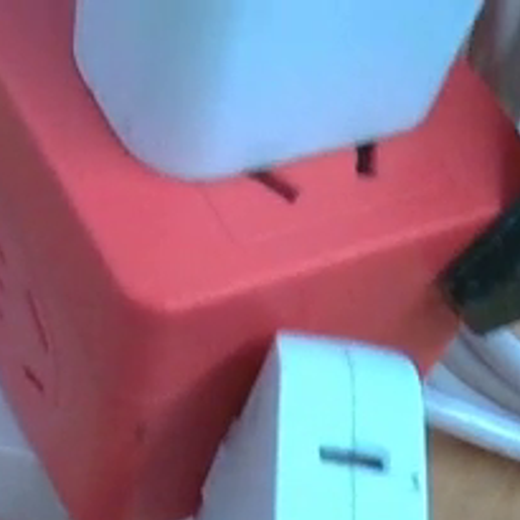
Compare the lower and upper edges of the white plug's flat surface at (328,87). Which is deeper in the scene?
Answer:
the lower edge
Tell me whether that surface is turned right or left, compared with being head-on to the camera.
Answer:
right
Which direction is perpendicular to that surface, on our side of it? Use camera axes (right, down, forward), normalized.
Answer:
(0.47, 0.73, -0.50)
